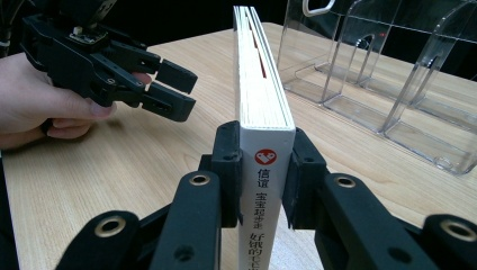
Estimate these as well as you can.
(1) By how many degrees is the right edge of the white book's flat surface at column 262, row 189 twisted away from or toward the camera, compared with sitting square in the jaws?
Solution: away from the camera by 2 degrees
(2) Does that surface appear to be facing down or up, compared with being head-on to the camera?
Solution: down
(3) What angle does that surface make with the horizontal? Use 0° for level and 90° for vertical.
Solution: 82 degrees
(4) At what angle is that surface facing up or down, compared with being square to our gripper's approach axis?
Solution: down by 12 degrees
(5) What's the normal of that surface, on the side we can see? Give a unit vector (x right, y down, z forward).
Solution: [0.03, 0.50, -0.86]
